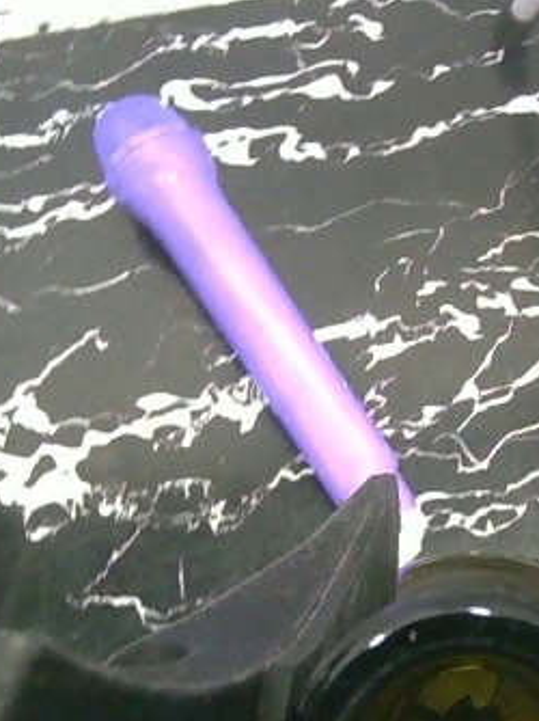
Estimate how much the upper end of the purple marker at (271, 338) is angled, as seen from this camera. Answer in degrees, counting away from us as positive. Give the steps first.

Ends: upper (112, 103); lower (417, 549)
Axis, lower to upper (right, down, forward): (-0.52, -0.78, 0.35)
Result: 24

